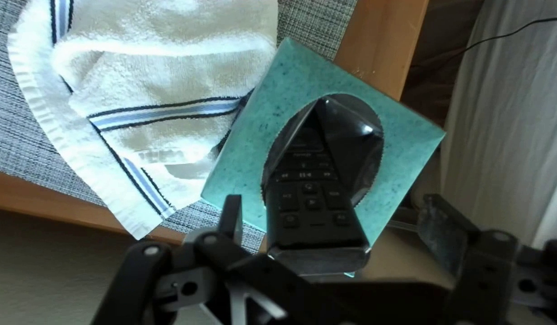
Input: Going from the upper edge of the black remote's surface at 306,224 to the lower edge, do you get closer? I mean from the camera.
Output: Yes.
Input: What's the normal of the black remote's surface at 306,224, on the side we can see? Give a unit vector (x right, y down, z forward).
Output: x=-0.04, y=-0.77, z=-0.63
